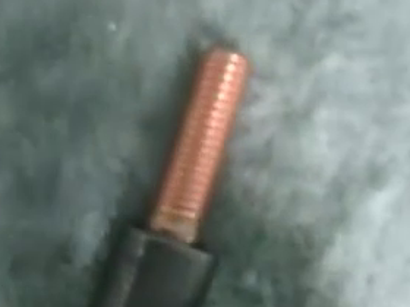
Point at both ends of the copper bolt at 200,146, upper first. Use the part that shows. 231,51 and 171,237
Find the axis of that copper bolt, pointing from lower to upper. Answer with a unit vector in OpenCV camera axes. x=0.30, y=-0.95, z=0.01
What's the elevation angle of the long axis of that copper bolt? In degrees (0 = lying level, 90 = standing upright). 0°.
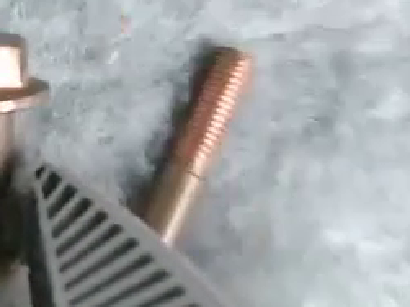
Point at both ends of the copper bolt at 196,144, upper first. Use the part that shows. 241,51 and 153,237
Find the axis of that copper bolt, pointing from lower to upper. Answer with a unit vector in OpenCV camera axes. x=0.43, y=-0.90, z=0.05
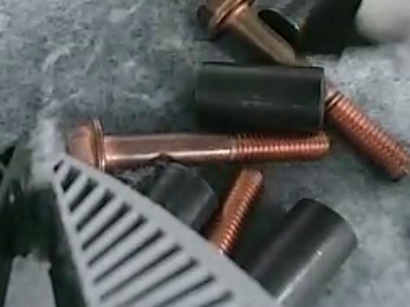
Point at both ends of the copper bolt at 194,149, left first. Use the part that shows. 67,153 and 329,145
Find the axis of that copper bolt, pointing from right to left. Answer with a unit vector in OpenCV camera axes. x=-0.96, y=0.04, z=-0.26
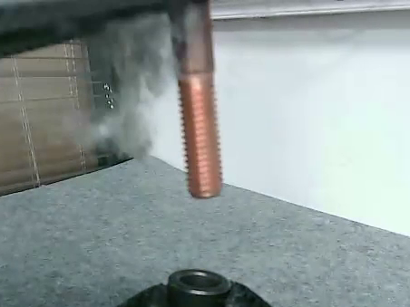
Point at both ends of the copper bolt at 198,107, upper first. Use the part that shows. 190,3 and 206,198
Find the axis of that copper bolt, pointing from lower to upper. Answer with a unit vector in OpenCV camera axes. x=-0.08, y=-0.99, z=-0.09
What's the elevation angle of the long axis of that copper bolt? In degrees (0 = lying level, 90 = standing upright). 80°.
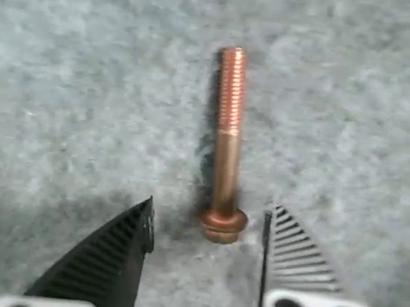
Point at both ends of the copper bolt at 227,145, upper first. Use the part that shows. 234,47 and 221,243
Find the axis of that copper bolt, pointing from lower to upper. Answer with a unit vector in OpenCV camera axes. x=0.04, y=-0.93, z=-0.36
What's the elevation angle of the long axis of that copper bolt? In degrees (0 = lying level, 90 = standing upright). 2°.
